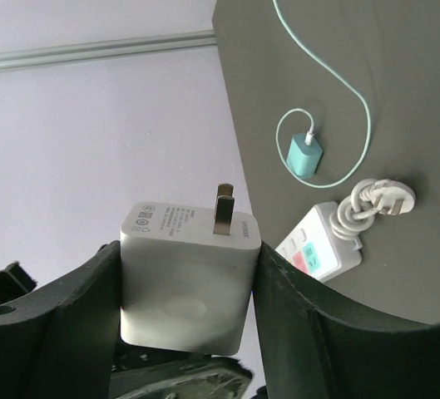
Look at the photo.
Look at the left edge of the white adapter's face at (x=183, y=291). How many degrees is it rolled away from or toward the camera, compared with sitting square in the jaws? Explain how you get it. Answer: Normal (right, down, forward): (-0.01, 0.39, -0.92)
Line between the fingertips: (1.00, 0.01, 0.08)
Result: 5° away
